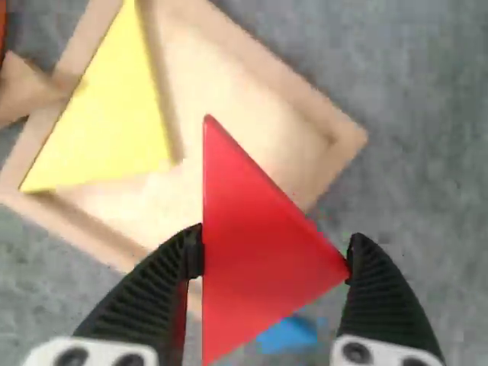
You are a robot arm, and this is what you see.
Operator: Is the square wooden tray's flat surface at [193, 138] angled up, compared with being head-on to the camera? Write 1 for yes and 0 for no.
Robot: 0
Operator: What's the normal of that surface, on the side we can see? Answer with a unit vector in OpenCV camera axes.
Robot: [0.02, 0.31, -0.95]
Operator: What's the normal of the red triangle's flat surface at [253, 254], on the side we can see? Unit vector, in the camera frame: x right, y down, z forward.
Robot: [-0.04, 0.43, -0.90]
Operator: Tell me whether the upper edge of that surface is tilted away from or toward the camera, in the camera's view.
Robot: Toward the camera
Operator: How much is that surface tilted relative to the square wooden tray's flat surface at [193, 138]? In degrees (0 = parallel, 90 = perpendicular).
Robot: 8°
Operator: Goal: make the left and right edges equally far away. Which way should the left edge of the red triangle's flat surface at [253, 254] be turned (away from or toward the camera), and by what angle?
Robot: Turn it toward the camera by 1°
